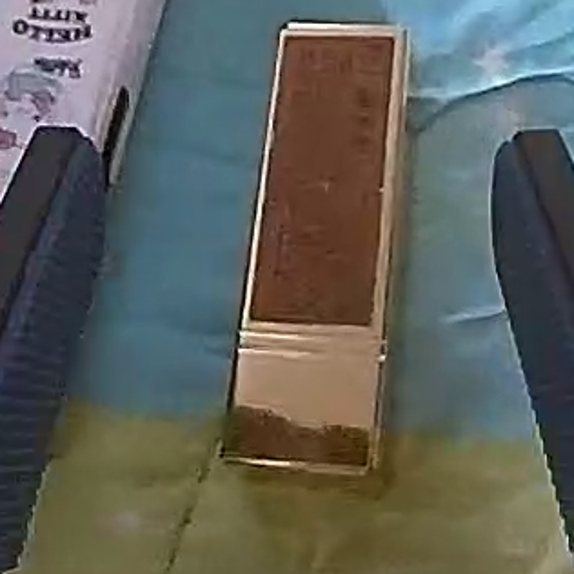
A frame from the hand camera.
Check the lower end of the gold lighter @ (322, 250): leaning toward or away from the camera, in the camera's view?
toward

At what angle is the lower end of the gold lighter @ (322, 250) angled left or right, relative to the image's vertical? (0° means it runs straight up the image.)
5 degrees left

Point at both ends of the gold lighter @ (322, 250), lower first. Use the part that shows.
(301, 477) and (342, 20)

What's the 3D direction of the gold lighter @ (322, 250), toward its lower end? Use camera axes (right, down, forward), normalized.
(-0.10, 0.96, -0.27)

